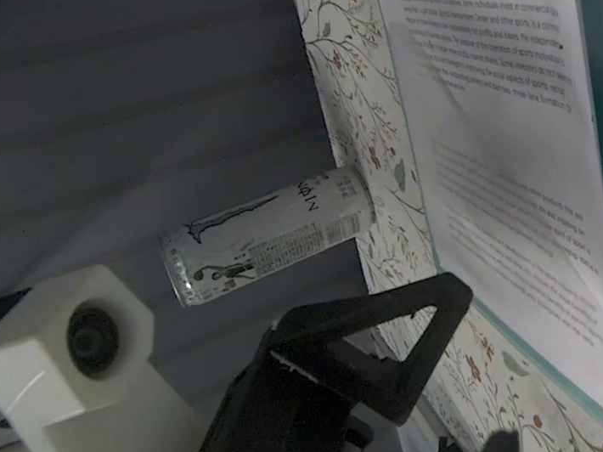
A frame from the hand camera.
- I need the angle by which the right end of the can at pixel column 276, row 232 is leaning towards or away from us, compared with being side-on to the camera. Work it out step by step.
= Ends: right column 369, row 193; left column 169, row 278
Axis, left to right (right, down, forward): x=0.92, y=-0.38, z=0.13
Result: Away by 6 degrees.
